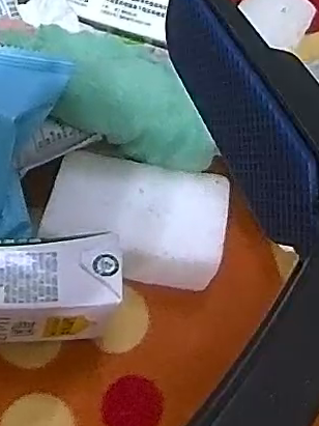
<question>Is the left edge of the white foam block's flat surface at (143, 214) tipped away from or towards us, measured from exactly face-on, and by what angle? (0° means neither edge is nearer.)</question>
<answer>towards by 13 deg</answer>
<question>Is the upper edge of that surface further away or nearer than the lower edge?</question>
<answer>further away</answer>
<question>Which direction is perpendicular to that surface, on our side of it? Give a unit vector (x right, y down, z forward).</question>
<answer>(0.21, -0.53, -0.82)</answer>
